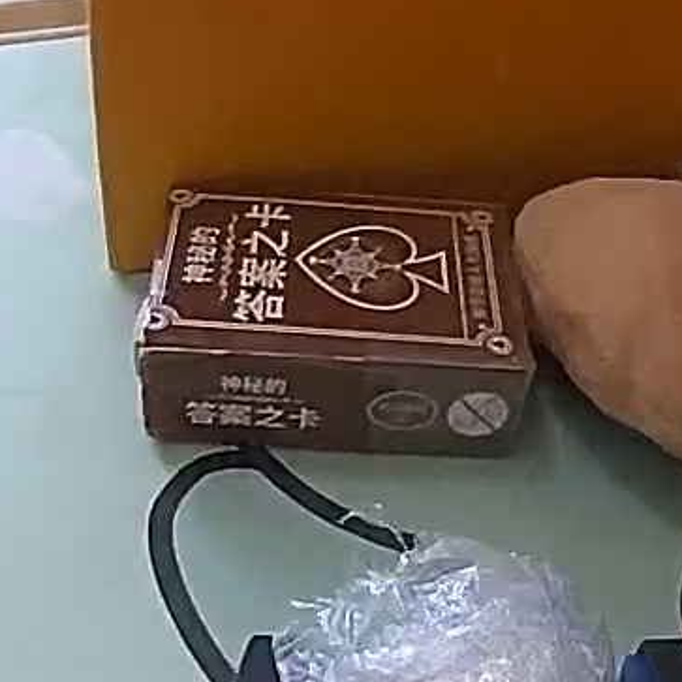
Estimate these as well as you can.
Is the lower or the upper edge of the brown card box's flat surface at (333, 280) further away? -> the upper edge
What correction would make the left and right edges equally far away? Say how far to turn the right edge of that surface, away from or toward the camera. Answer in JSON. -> {"turn": "toward", "degrees": 7}
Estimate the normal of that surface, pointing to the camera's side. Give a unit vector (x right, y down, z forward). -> [0.08, -0.71, -0.70]
